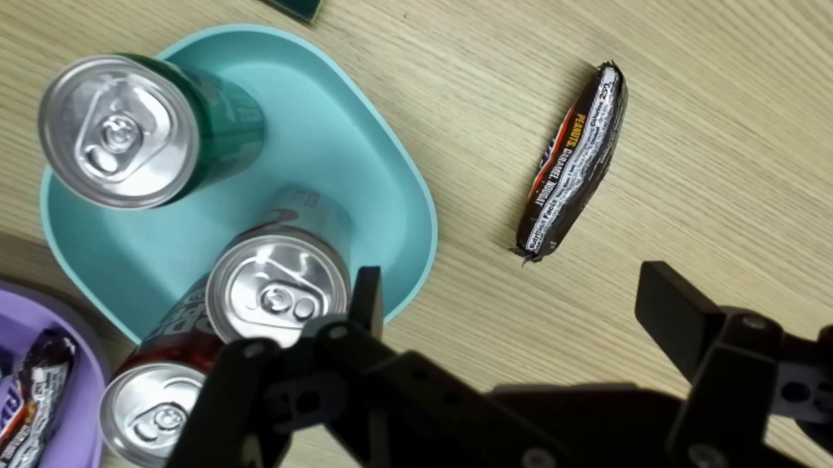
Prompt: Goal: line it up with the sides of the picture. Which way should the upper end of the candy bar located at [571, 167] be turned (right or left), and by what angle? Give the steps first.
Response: Ends: upper [621, 65]; lower [525, 260]
Result: Turn it 26 degrees left

